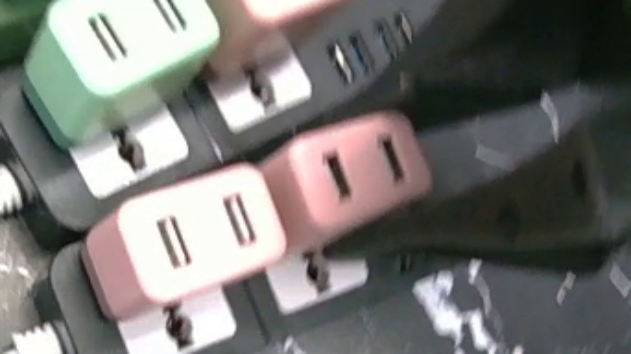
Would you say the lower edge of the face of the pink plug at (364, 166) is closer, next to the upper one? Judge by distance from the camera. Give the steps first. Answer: Normal (right, down, forward): [0.40, -0.26, -0.88]
Result: yes
